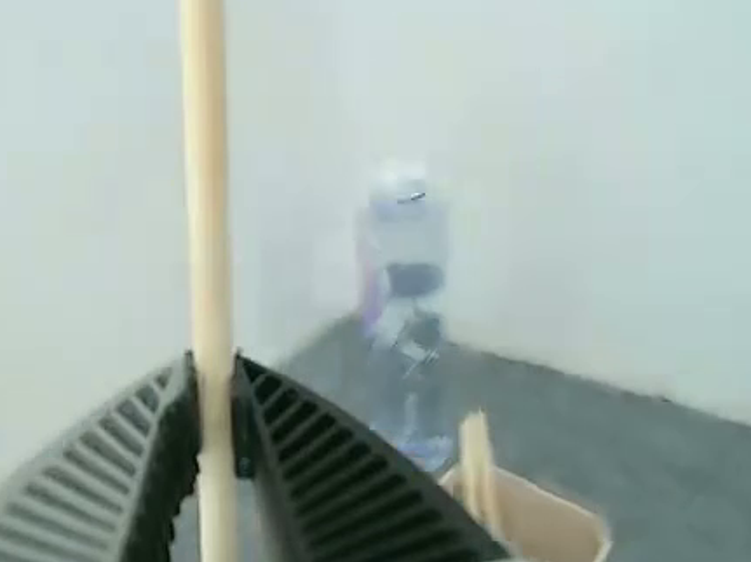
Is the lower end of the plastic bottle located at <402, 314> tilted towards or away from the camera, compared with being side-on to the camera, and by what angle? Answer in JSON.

{"direction": "away", "degrees": 25}

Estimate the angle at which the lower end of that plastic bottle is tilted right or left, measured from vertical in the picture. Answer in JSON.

{"direction": "right", "degrees": 3}

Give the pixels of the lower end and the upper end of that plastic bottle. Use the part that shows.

<411, 471> and <394, 164>

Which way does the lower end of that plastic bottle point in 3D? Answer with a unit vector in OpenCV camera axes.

(0.06, 0.93, 0.37)

